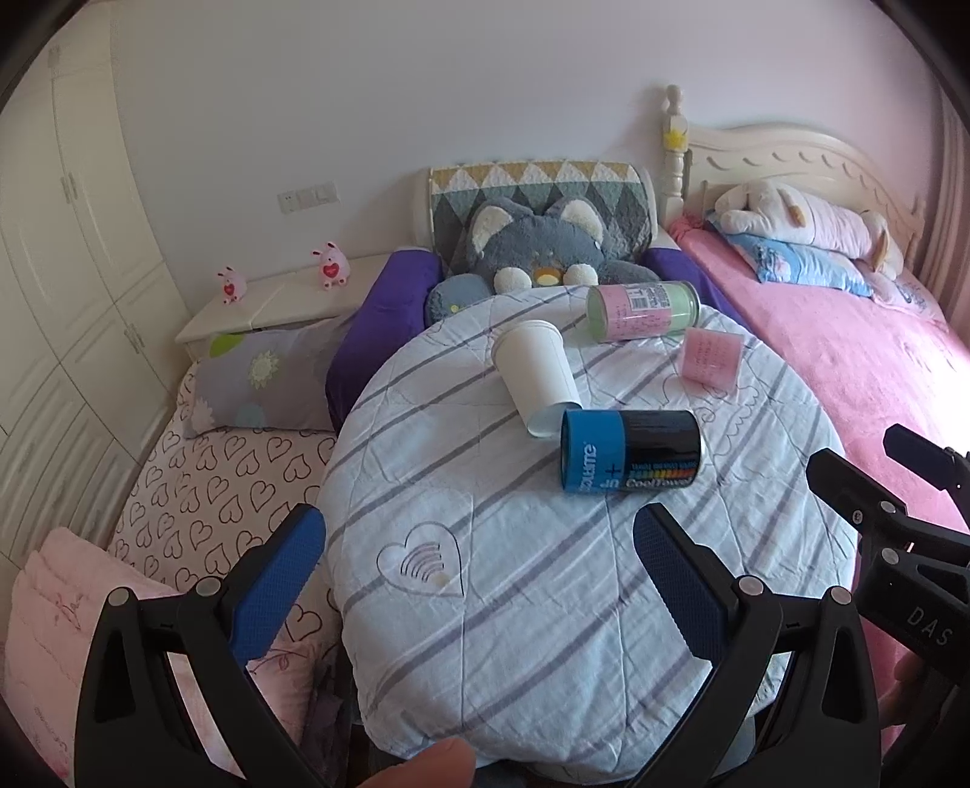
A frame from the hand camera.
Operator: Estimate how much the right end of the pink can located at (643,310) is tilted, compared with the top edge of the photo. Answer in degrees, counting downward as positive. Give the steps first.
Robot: Ends: right (700,306); left (587,315)
Result: -4
